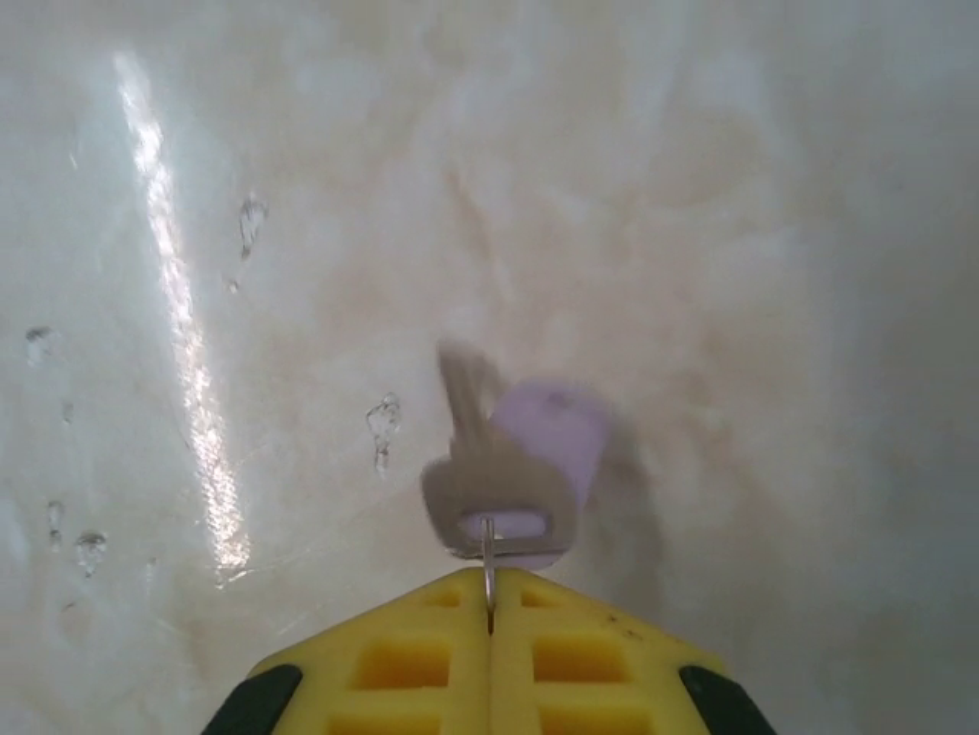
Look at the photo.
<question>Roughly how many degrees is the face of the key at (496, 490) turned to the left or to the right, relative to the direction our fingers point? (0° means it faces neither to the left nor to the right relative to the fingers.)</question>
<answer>1 degree to the left</answer>
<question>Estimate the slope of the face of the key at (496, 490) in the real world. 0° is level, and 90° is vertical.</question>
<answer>0 degrees</answer>
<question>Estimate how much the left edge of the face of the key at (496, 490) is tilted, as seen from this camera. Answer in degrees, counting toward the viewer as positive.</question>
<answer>0</answer>
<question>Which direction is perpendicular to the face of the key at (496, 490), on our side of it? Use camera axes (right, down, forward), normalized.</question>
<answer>(-0.01, 0.04, -1.00)</answer>
